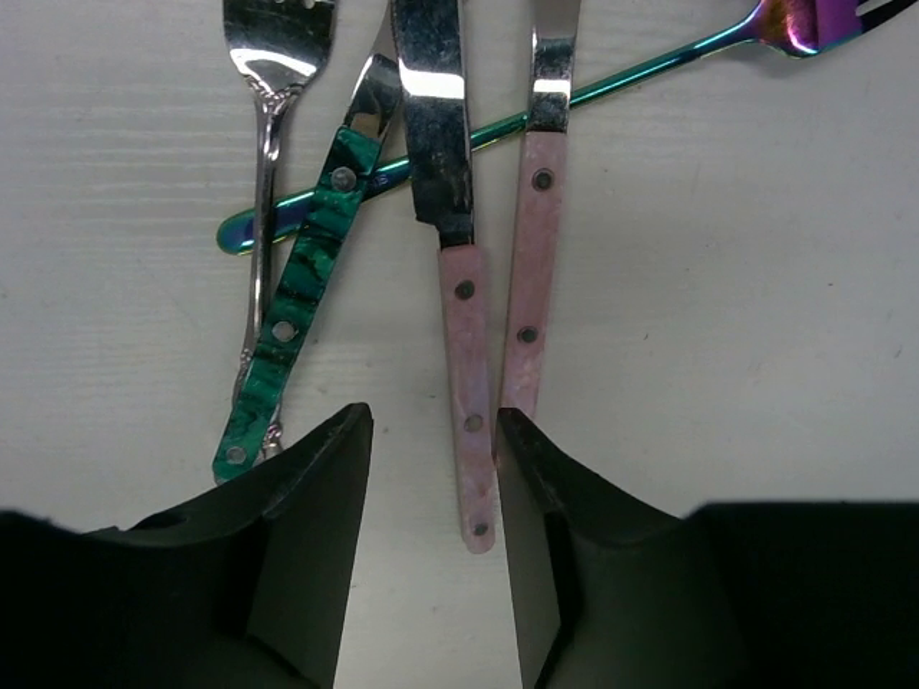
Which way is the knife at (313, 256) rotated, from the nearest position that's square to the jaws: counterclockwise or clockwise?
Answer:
Clockwise.
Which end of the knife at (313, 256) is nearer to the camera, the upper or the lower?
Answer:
The upper end.
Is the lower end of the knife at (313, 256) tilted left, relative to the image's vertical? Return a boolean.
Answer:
True
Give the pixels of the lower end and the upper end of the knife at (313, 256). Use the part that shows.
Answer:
(224, 483) and (408, 19)
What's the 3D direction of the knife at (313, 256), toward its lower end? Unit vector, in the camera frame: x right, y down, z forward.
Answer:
x=-0.43, y=0.85, z=0.29
